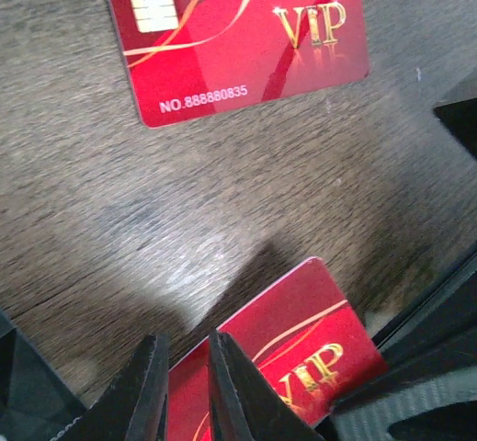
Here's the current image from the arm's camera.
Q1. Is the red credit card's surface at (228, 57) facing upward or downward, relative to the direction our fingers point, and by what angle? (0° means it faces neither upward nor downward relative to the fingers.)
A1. 17 degrees upward

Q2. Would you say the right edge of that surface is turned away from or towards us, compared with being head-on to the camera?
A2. away from us

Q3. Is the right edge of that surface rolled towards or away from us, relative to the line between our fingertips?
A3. away from us

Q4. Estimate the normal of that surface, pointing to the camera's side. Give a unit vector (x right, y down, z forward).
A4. x=0.57, y=0.10, z=-0.82

